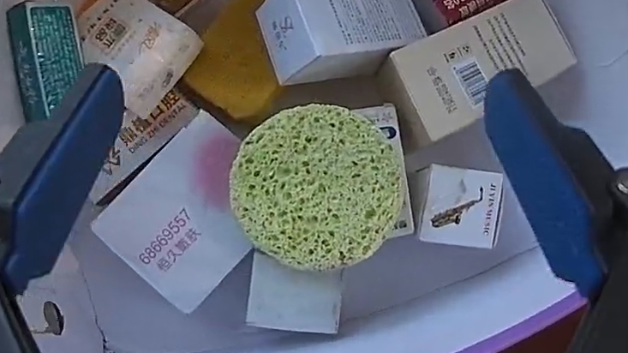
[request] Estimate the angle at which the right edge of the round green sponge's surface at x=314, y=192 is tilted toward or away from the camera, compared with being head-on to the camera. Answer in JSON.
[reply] {"direction": "toward", "degrees": 2}
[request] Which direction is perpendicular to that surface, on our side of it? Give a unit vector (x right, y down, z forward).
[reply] x=-0.03, y=-0.01, z=-1.00
